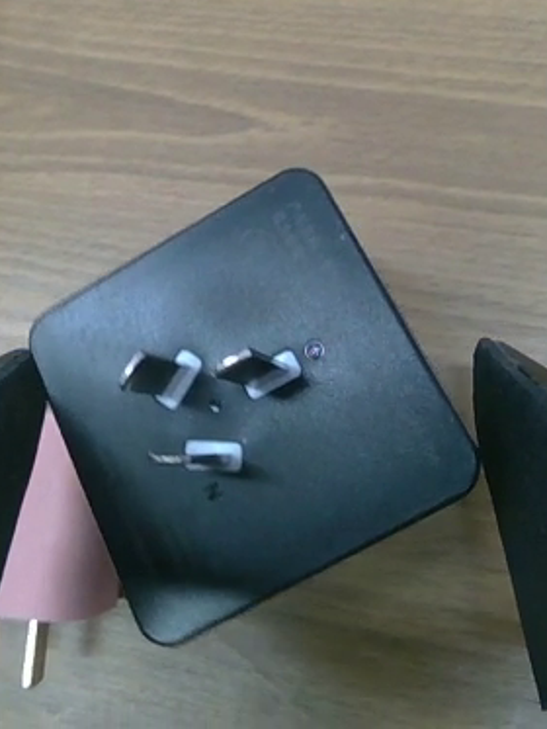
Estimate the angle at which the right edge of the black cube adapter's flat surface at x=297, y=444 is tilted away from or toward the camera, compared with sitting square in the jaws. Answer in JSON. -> {"direction": "toward", "degrees": 11}
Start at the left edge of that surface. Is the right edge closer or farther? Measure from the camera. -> Closer
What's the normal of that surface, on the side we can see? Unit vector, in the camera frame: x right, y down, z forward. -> (-0.21, -0.12, -0.97)
